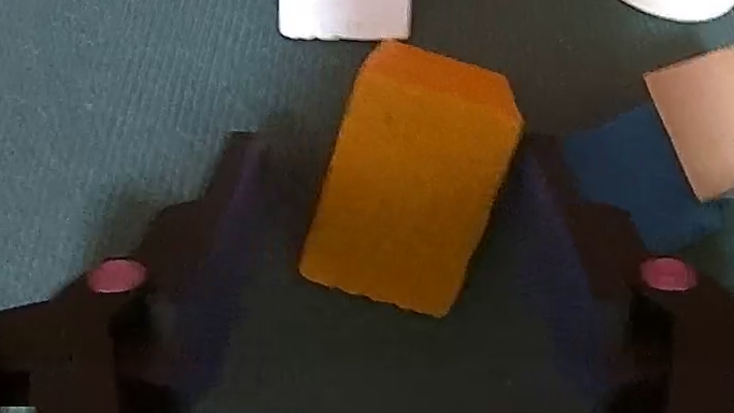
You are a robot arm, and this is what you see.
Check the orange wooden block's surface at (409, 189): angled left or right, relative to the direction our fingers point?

left

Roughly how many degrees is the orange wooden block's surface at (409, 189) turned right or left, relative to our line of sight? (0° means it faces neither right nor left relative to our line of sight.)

8° left

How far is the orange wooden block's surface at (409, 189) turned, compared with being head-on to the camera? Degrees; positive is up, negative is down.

-22

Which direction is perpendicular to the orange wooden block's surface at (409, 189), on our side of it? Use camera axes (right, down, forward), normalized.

x=-0.19, y=0.40, z=-0.90

